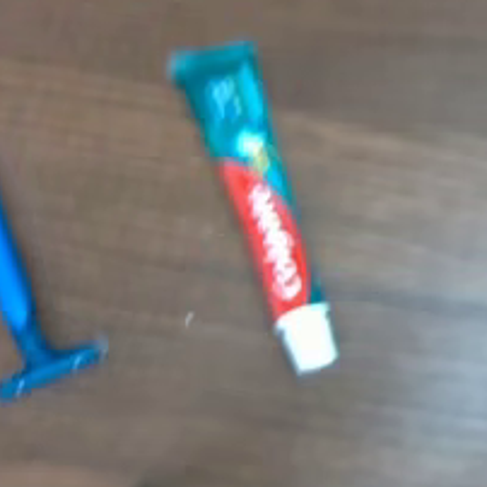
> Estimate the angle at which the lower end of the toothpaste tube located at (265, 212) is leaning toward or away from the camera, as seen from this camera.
Toward the camera by 21°
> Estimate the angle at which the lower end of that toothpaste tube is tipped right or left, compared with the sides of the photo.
Right by 19°
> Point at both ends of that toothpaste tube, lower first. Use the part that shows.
(319, 368) and (207, 45)
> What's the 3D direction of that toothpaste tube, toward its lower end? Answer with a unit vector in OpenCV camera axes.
x=0.29, y=0.90, z=-0.32
